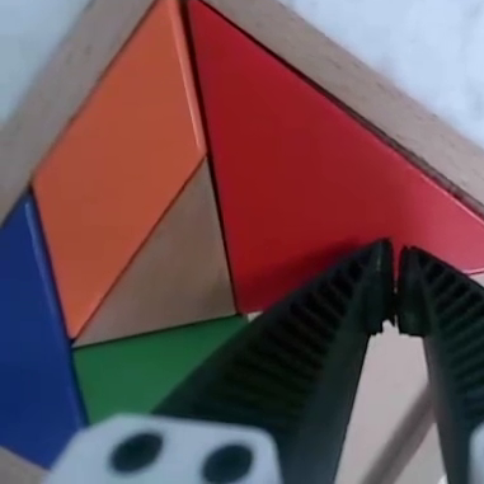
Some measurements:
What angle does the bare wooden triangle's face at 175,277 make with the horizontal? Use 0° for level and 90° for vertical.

1°

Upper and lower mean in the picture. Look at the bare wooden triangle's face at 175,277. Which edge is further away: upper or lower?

lower

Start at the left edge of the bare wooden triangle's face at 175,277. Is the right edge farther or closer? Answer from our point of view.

closer

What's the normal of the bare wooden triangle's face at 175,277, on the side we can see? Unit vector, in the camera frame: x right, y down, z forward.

(-0.12, 0.19, -0.97)

